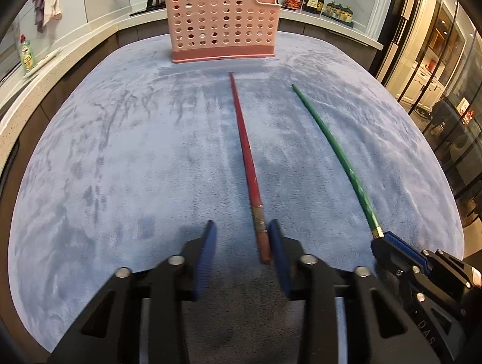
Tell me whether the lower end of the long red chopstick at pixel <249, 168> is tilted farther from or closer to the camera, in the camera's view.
closer
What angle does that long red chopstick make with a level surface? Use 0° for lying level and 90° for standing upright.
0 degrees
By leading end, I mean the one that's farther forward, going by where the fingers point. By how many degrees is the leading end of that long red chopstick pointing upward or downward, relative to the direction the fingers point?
43 degrees up
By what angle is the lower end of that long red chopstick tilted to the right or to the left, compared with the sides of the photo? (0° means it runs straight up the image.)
11 degrees right
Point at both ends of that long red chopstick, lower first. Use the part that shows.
<266, 263> and <230, 72>
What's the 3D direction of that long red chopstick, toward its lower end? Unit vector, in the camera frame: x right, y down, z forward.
[0.13, 0.86, -0.49]
